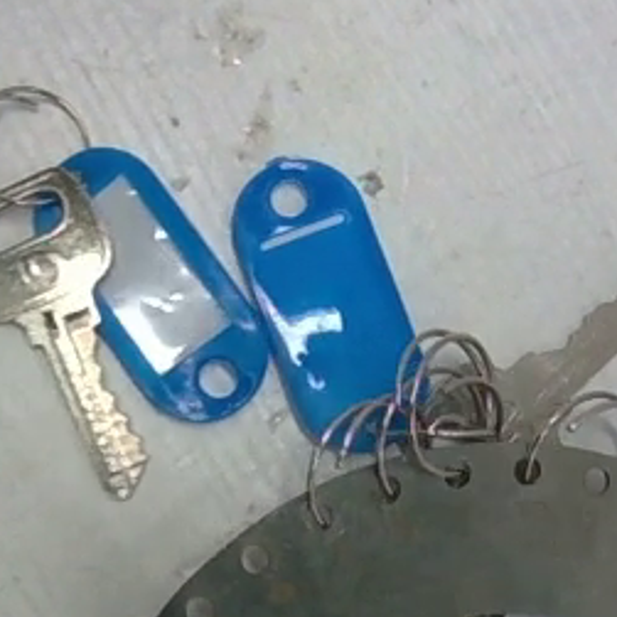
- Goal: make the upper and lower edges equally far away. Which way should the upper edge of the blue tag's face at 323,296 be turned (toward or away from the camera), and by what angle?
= turn it toward the camera by 12 deg
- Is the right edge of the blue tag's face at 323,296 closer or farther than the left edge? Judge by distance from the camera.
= farther
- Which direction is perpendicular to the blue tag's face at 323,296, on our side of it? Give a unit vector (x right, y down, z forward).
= [0.15, -0.19, -0.97]
